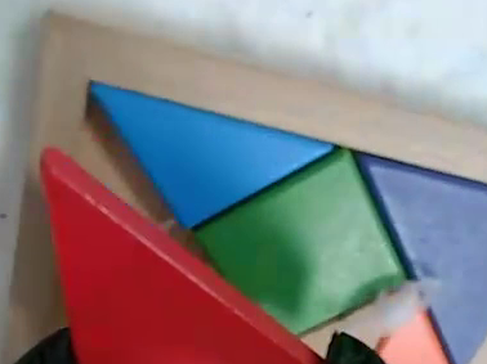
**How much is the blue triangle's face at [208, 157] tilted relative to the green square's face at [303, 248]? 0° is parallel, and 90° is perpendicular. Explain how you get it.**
Normal (right, down, forward): x=0.13, y=0.29, z=-0.95
Other normal: x=0.13, y=0.32, z=-0.94
Result: 2 degrees

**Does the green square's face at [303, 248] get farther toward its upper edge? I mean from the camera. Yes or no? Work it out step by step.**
Normal (right, down, forward): x=0.13, y=0.32, z=-0.94
Result: no

